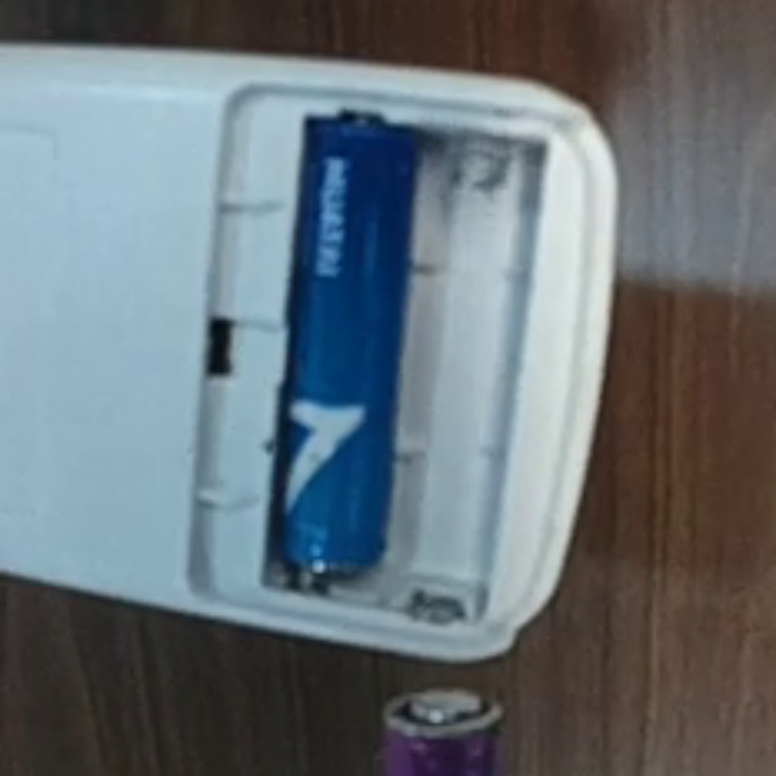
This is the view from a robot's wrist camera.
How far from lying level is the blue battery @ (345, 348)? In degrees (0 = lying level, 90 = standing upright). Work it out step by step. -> Ends: upper (364, 118); lower (328, 578)
Axis, lower to upper (right, down, forward): (0.08, -0.98, -0.20)
Up: (-0.38, 0.02, -0.92)
Result: 8°
